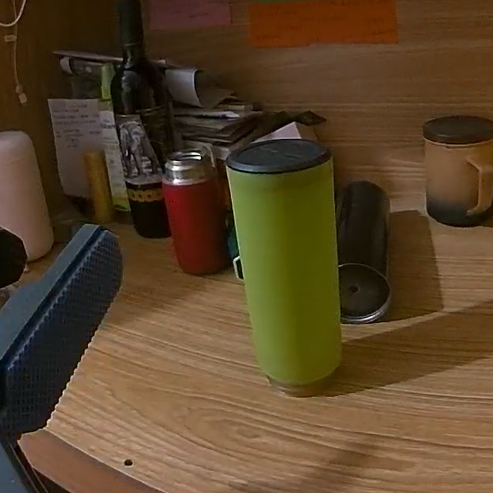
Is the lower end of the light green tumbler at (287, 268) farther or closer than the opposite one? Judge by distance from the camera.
Farther
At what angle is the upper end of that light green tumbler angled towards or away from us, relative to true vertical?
Towards by 1 degree
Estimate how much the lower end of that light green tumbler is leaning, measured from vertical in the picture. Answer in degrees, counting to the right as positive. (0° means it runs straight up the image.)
6
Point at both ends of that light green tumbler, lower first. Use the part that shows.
(302, 395) and (275, 139)
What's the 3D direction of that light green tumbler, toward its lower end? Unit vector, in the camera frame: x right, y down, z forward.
[0.11, 0.88, 0.47]
